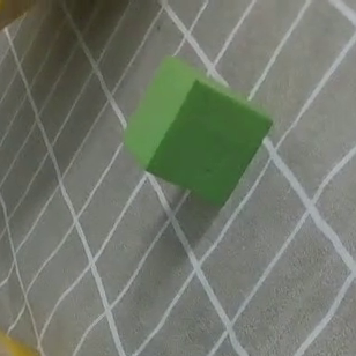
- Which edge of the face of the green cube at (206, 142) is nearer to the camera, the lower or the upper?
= Upper
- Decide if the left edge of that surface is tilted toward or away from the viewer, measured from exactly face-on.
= Toward
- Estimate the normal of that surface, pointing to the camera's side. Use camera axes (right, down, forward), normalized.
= x=0.29, y=0.35, z=-0.89
